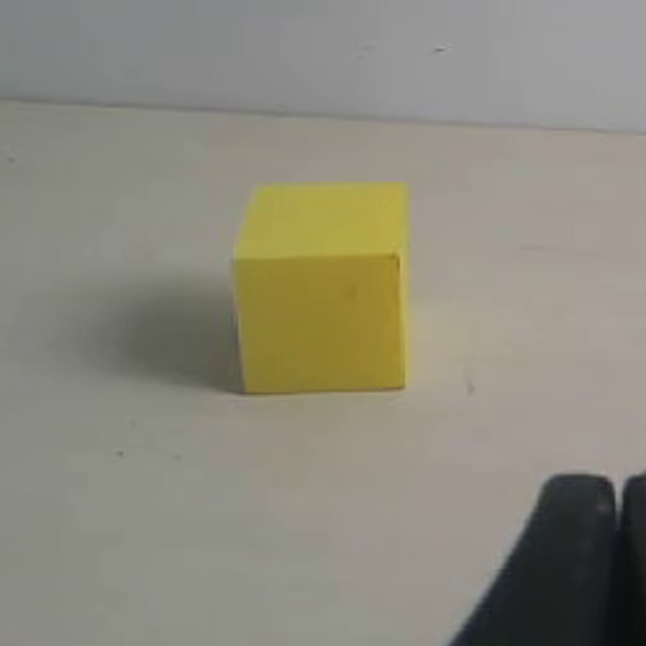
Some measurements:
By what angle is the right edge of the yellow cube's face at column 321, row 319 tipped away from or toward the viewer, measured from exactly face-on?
toward by 11°
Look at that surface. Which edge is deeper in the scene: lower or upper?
lower
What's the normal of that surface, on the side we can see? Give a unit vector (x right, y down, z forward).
x=-0.16, y=0.49, z=-0.85
